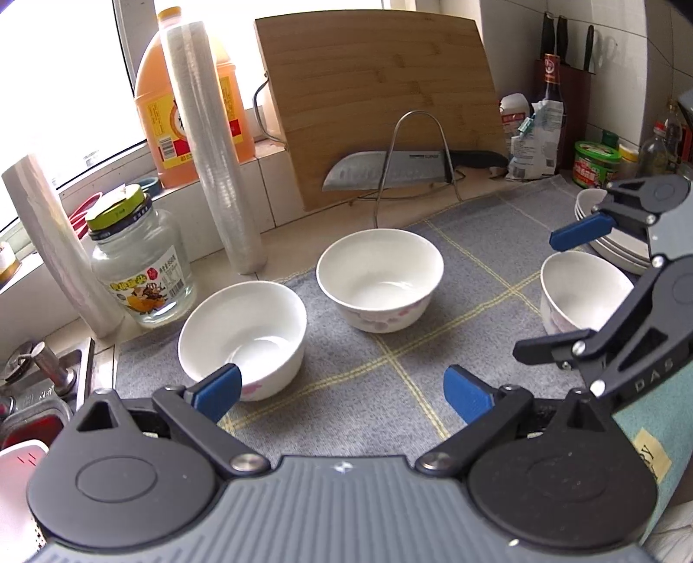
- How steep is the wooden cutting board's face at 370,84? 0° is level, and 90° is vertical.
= 71 deg
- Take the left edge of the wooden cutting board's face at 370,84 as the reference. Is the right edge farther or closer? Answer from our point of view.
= Farther
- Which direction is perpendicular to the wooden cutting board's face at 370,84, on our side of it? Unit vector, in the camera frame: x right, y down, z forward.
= [0.38, 0.27, -0.88]
